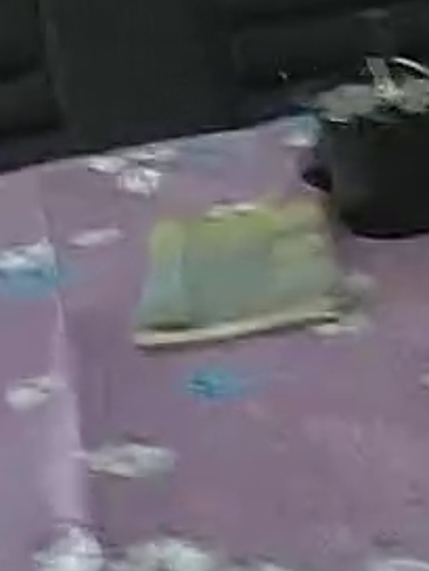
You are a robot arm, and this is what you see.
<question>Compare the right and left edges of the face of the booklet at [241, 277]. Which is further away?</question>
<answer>Left</answer>
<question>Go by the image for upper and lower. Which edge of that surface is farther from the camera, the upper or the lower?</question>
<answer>Upper</answer>
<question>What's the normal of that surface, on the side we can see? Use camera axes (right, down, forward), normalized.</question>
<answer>x=-0.23, y=-0.87, z=-0.43</answer>
